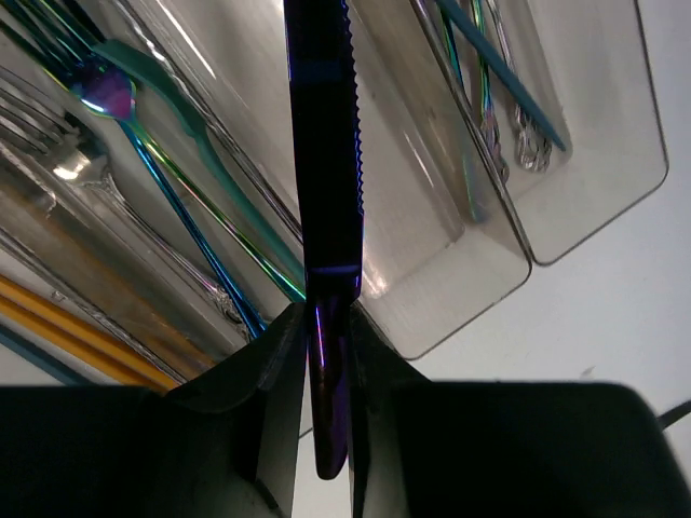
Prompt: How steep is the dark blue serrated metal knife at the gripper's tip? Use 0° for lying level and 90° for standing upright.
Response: 6°.

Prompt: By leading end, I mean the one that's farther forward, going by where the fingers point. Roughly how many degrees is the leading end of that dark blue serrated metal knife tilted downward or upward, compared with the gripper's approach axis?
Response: Upward by 58°.

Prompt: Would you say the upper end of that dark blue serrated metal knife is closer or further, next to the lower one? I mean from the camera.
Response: Closer.

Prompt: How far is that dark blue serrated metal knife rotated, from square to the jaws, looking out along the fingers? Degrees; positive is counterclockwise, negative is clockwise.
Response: 0

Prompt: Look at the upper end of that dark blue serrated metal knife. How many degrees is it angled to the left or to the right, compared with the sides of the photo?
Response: 0°.

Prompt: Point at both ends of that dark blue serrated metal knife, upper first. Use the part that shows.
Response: x=328, y=0 and x=329, y=478

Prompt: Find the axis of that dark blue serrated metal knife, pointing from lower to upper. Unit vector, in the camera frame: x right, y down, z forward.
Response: x=0.01, y=-0.95, z=-0.30

